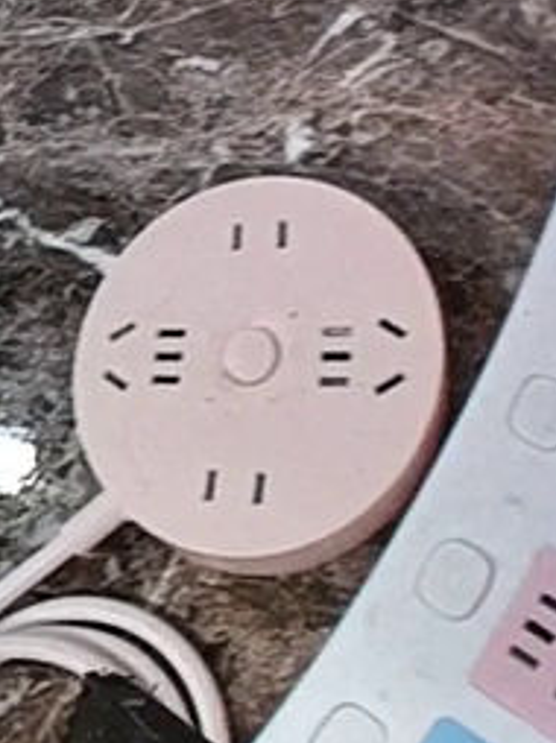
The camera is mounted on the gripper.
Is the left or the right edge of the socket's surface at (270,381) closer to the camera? right
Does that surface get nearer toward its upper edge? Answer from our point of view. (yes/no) no
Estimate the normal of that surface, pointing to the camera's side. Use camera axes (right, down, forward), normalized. (-0.19, -0.31, -0.93)
